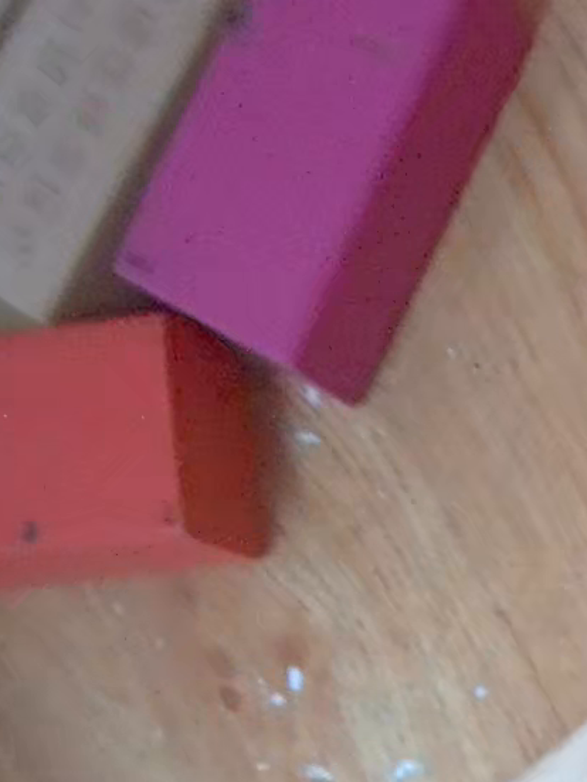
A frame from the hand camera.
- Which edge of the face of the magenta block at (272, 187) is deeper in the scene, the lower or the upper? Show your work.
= Normal (right, down, forward): (-0.55, -0.35, -0.76)
Result: Upper
